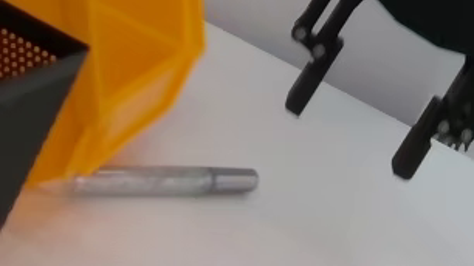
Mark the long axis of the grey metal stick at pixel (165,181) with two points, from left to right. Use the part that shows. (67,184) and (257,179)
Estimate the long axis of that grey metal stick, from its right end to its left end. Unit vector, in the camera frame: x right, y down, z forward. x=-0.77, y=-0.05, z=-0.64
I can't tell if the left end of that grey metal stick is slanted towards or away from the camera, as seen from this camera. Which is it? Towards.
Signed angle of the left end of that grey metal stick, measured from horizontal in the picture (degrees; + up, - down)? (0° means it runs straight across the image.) -1
